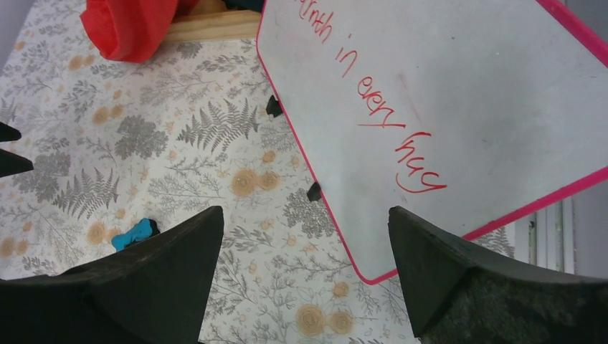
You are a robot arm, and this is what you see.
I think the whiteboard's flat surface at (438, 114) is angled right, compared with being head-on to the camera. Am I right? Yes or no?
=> No.
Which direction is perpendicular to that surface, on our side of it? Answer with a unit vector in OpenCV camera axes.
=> x=-0.87, y=0.17, z=-0.45
